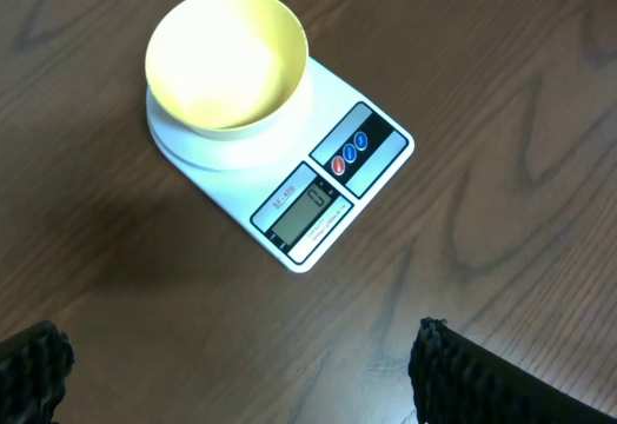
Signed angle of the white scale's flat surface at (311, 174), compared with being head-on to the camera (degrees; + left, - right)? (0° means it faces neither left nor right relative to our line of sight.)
-9
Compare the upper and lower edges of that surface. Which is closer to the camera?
lower
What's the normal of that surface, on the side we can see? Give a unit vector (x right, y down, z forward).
[0.14, -0.19, -0.97]
